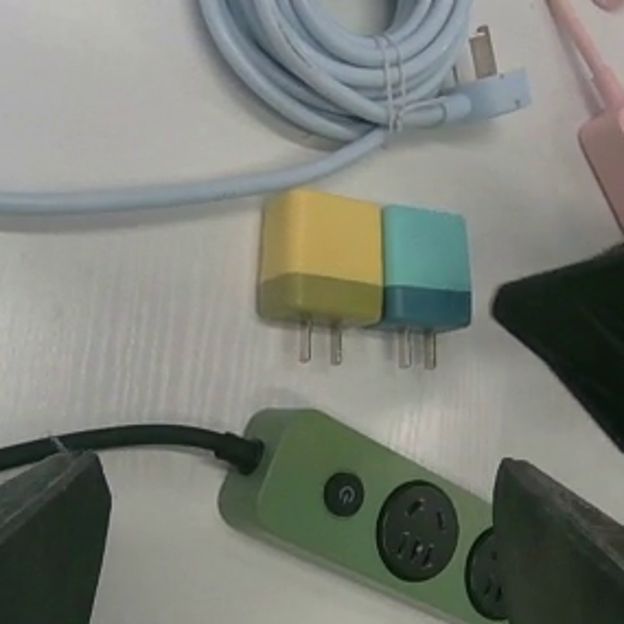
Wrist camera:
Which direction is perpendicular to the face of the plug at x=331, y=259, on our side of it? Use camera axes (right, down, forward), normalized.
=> (0.54, -0.16, -0.83)
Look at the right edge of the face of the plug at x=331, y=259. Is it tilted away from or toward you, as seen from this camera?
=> Away.
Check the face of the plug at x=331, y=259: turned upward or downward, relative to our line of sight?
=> Up.
